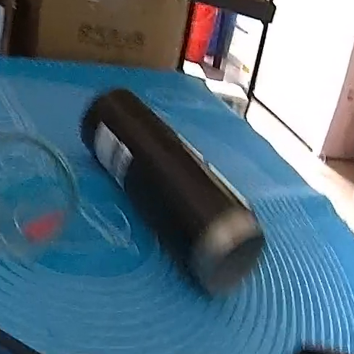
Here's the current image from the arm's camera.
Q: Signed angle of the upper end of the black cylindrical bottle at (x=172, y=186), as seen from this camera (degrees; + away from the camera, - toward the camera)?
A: 39
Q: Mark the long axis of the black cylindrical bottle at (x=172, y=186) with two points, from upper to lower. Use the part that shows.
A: (x=90, y=104) and (x=247, y=274)
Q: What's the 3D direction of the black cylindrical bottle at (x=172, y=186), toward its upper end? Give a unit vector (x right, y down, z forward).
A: (-0.58, -0.54, 0.60)
